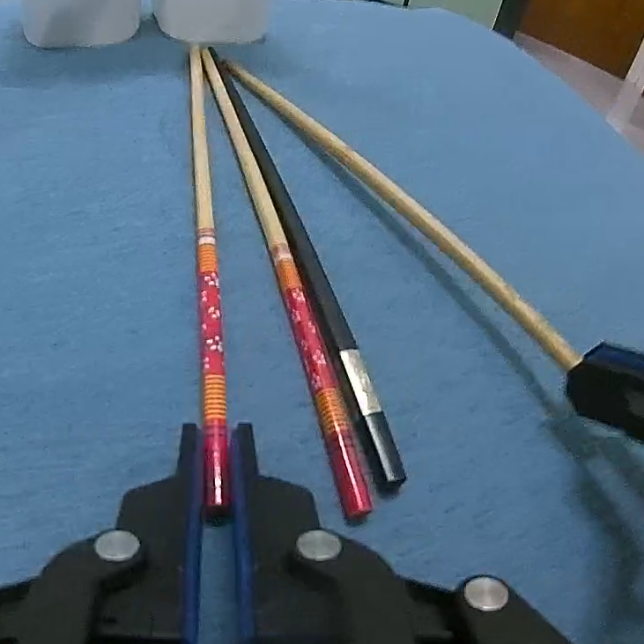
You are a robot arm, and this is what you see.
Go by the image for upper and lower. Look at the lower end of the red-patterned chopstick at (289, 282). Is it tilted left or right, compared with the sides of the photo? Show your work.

Ends: lower (363, 518); upper (204, 50)
Result: Right

